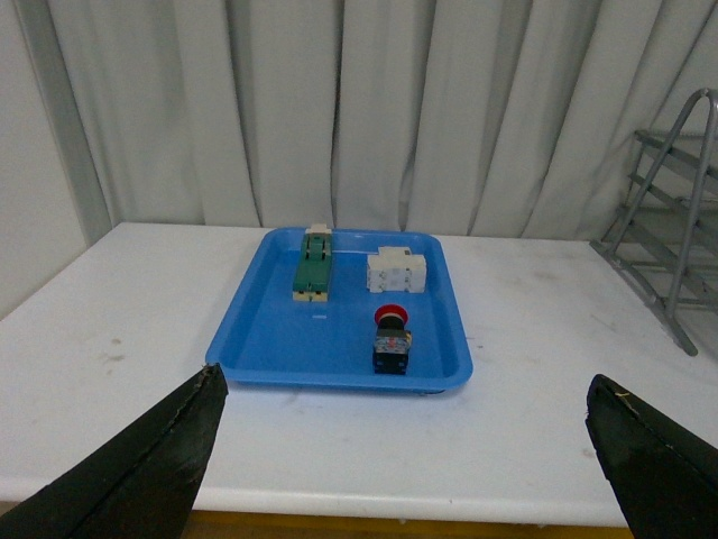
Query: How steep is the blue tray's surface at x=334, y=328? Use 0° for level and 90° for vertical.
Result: 0°
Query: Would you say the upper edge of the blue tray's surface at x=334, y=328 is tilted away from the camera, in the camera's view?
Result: Yes
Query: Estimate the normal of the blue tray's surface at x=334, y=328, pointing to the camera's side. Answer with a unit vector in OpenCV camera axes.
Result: x=0.03, y=-0.85, z=-0.52
